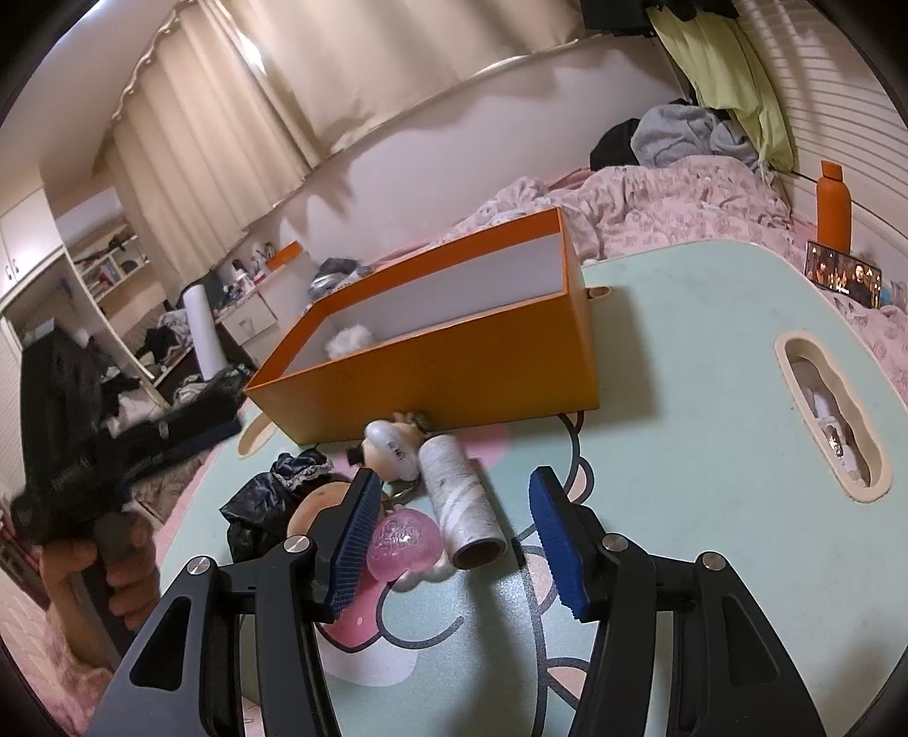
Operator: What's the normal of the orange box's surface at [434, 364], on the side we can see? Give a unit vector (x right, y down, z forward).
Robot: (-0.21, 0.69, -0.70)
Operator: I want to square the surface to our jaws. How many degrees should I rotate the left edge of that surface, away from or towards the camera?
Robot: turn it 12° towards the camera
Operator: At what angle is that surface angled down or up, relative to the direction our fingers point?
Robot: 33° down
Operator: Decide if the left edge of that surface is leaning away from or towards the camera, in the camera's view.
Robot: away
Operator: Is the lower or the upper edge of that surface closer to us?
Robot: upper
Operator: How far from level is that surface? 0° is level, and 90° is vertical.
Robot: 88°
